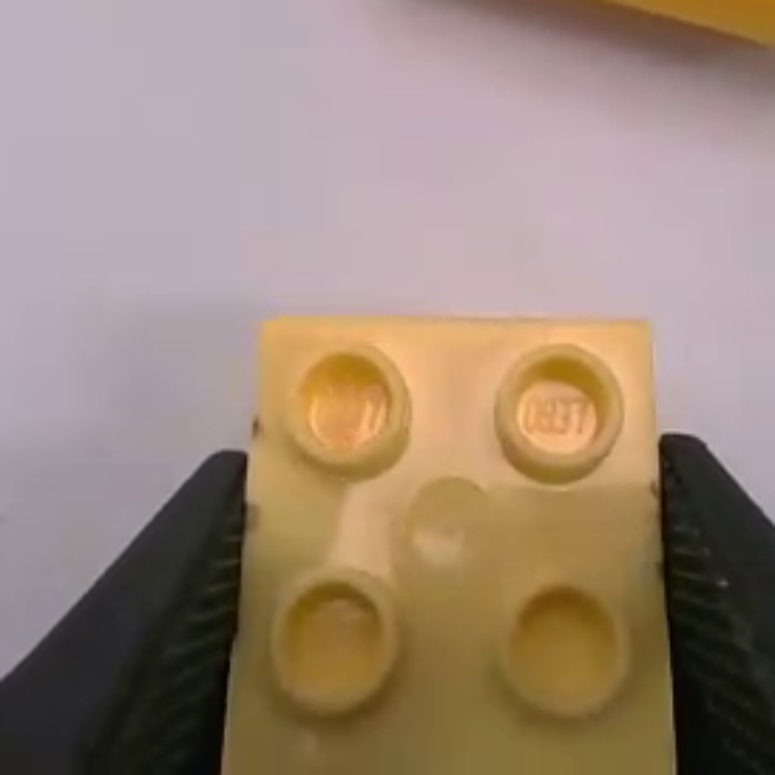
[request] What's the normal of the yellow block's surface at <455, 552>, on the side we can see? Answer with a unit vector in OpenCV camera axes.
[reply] x=-0.07, y=-0.17, z=-0.98
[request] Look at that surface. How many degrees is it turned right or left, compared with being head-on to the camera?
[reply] 1° left.
